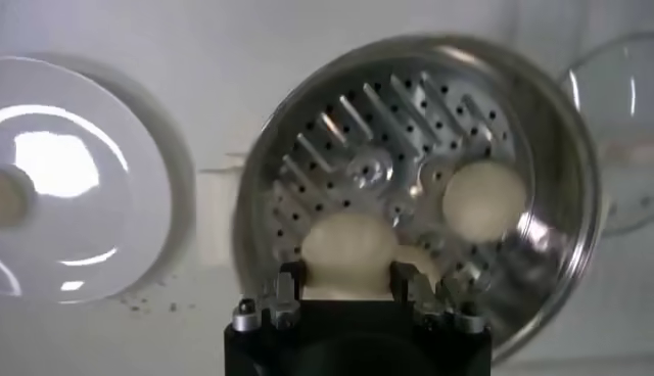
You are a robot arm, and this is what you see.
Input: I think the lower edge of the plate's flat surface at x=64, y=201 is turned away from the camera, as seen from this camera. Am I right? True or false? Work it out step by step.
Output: Normal (right, down, forward): [0.05, 0.26, -0.96]
Result: True
